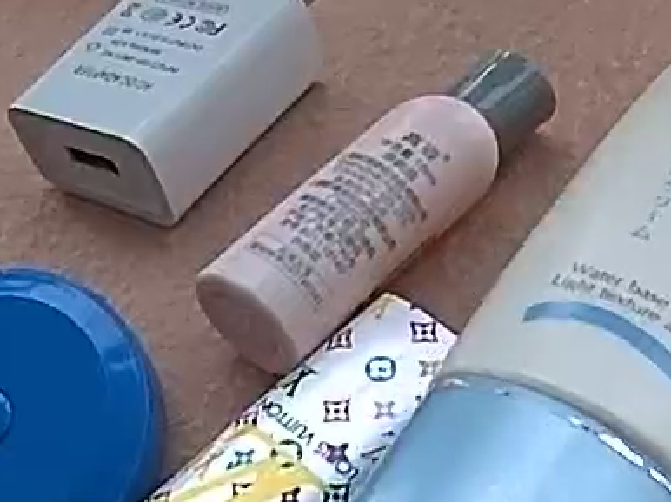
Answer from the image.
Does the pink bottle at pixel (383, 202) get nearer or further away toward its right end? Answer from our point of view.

further away

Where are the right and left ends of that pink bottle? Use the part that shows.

(541, 72) and (227, 339)

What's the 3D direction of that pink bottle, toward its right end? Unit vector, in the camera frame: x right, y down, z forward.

x=0.64, y=-0.58, z=0.50

